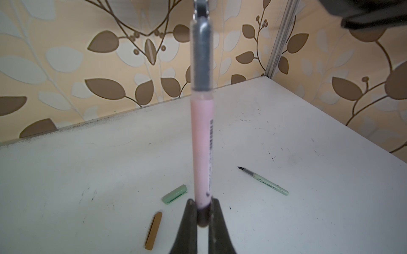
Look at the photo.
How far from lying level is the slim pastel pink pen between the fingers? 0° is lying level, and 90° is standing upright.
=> 69°.
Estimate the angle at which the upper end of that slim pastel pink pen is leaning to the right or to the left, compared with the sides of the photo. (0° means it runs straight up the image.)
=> 1° to the left.
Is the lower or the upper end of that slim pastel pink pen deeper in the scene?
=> The lower end.
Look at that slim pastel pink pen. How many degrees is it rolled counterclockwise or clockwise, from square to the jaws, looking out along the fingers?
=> 1° counterclockwise.
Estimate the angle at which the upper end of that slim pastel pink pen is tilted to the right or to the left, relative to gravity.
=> 2° to the left.
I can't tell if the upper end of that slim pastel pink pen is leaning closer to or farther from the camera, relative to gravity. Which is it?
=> Farther from the camera.
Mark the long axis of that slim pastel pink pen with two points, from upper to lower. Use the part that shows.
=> <199, 0> and <203, 226>
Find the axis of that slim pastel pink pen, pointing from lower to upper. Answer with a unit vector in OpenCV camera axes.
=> (-0.01, -0.92, -0.40)
